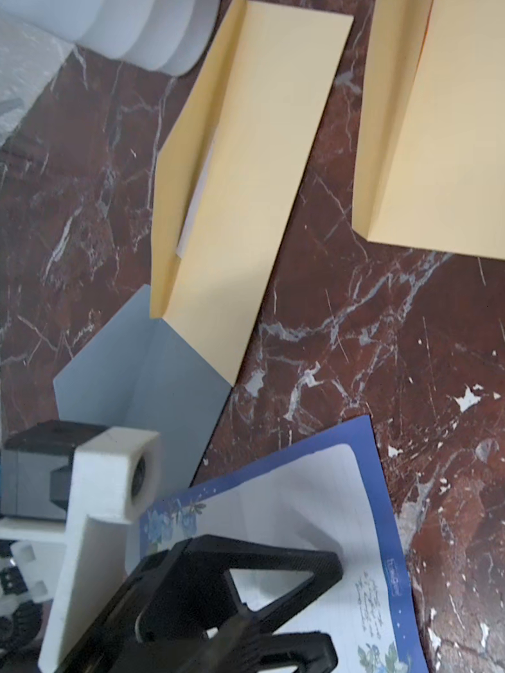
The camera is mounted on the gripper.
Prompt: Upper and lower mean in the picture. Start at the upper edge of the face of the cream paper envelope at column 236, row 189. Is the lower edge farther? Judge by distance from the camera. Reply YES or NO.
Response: NO

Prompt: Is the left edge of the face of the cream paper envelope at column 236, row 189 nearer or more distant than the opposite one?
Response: More distant

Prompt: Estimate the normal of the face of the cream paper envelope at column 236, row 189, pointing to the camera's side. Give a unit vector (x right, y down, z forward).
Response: [-0.80, -0.08, -0.59]

